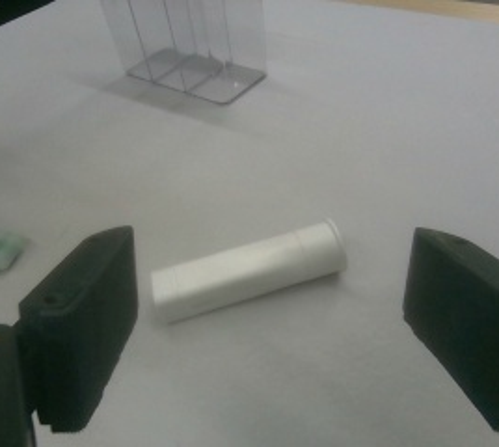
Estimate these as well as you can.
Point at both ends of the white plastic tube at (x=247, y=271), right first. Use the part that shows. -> (x=342, y=243) and (x=153, y=299)
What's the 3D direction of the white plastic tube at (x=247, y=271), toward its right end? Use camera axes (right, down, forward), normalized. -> x=0.96, y=-0.28, z=0.07
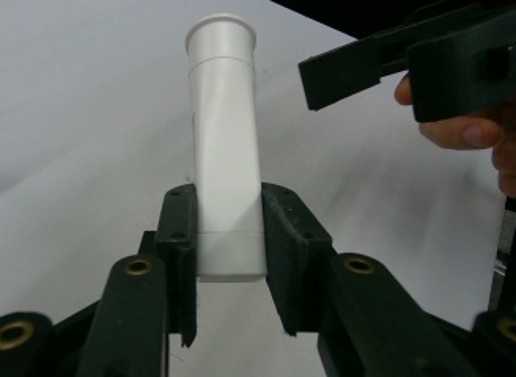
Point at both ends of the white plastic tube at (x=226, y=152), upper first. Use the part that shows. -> (x=218, y=14) and (x=233, y=281)
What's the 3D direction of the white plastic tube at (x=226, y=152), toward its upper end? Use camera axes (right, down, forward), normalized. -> x=-0.08, y=-0.93, z=0.35
